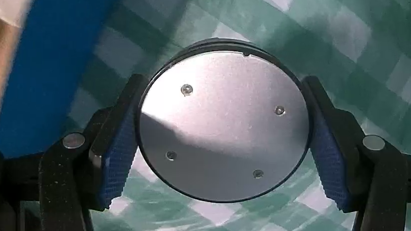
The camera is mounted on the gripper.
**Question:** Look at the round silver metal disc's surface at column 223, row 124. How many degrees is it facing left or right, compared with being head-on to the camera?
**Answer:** 0 degrees

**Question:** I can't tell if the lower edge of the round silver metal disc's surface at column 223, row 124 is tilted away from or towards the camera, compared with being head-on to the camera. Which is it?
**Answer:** Away from the camera

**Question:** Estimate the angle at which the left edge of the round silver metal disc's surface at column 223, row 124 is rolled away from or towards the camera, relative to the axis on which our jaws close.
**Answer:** 0 degrees

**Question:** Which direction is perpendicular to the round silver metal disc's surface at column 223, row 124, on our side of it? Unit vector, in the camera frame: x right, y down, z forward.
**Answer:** [-0.06, 0.35, -0.93]

